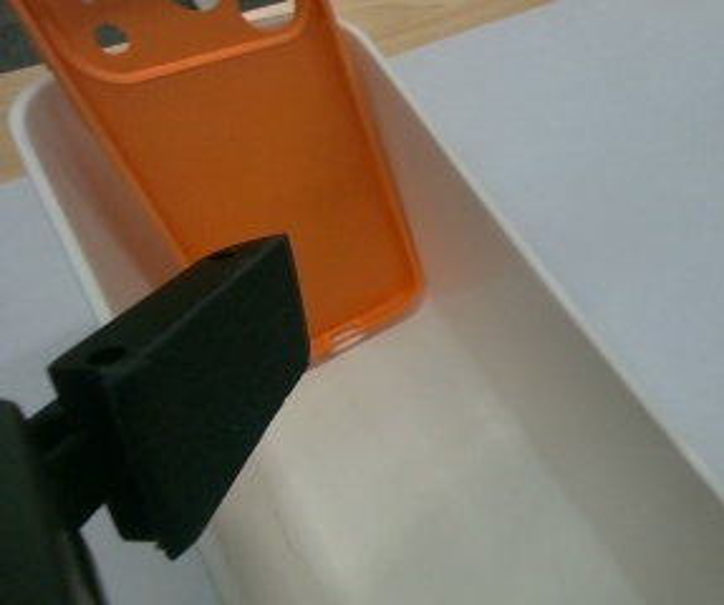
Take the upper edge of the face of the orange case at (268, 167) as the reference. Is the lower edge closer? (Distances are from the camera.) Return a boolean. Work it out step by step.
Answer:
Normal (right, down, forward): (0.28, 0.42, -0.86)
Result: false
